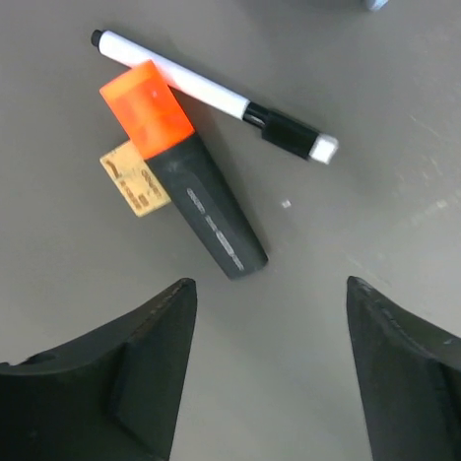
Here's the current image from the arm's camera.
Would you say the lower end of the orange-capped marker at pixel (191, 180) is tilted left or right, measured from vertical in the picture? right
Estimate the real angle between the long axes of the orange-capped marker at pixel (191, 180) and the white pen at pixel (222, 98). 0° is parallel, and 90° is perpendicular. 38°
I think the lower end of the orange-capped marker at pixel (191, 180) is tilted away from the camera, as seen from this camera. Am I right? yes
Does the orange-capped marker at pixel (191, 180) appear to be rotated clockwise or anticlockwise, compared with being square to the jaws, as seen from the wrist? anticlockwise
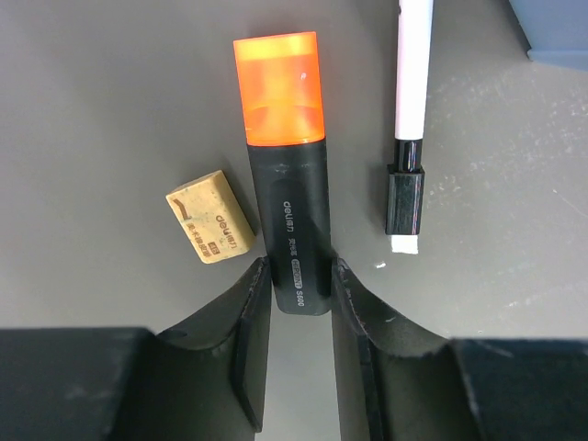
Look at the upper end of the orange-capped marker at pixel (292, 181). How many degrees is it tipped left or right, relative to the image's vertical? left by 6°
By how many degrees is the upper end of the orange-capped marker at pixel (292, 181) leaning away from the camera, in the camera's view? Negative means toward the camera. -24
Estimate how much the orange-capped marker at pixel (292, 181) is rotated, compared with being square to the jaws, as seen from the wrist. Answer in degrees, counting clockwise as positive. -5
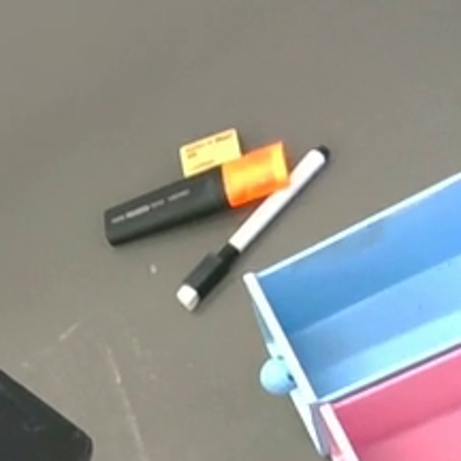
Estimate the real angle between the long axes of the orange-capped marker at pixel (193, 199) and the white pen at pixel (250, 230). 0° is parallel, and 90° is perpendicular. 38°
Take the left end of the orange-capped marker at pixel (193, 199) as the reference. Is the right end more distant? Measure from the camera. no
